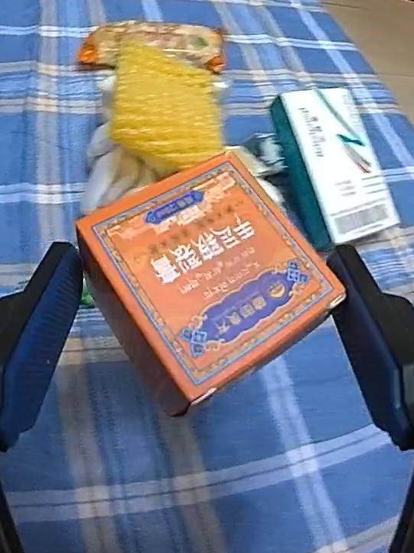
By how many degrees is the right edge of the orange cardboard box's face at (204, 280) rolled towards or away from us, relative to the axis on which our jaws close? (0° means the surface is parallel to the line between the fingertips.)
away by 7°

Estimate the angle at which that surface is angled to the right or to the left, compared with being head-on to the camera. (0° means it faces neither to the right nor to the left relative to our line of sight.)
right by 7°

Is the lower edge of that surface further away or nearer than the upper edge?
nearer

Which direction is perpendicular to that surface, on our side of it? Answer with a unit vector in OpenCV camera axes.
x=0.13, y=-0.33, z=-0.94

